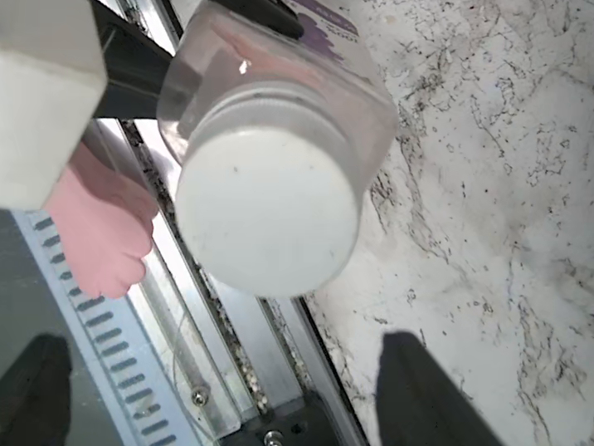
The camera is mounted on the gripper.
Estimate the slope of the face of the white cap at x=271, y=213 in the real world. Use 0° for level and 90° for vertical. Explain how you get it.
Normal (right, down, forward): x=0.04, y=0.54, z=-0.84
Up: x=0.11, y=0.40, z=-0.91
Result: 10°
